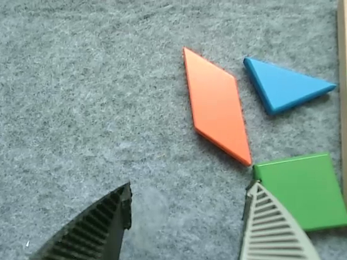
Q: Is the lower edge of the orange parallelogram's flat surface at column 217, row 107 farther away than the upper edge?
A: nope
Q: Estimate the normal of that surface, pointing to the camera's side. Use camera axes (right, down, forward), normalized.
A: [-0.08, -0.27, -0.96]
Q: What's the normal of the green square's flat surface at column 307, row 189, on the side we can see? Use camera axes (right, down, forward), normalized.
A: [-0.09, -0.27, -0.96]
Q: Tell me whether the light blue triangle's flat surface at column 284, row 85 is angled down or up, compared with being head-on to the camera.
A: up
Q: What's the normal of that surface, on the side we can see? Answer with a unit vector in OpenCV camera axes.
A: [-0.09, -0.25, -0.96]
